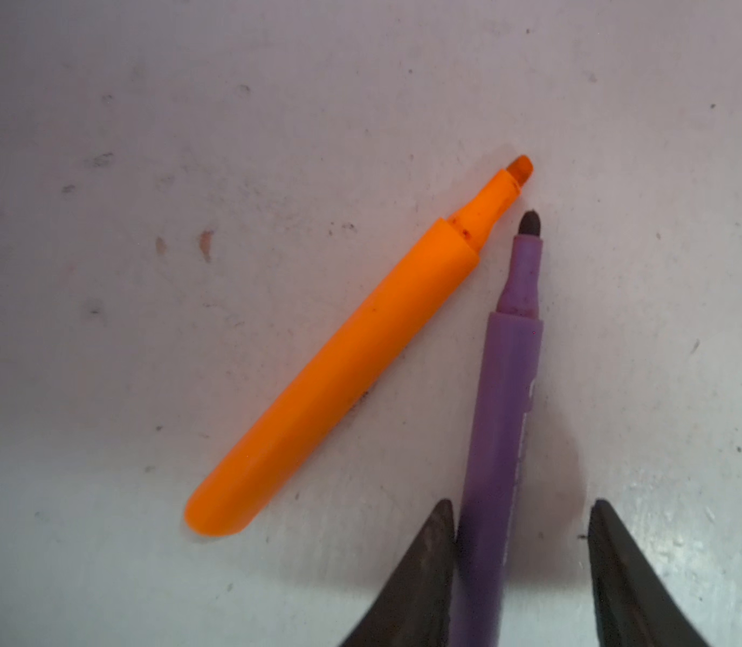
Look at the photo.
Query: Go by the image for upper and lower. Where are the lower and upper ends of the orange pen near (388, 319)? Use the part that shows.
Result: (200, 534) and (528, 159)
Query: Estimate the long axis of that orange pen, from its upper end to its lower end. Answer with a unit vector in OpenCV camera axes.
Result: (-0.63, 0.73, 0.27)
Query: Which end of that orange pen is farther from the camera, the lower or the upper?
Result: Lower.
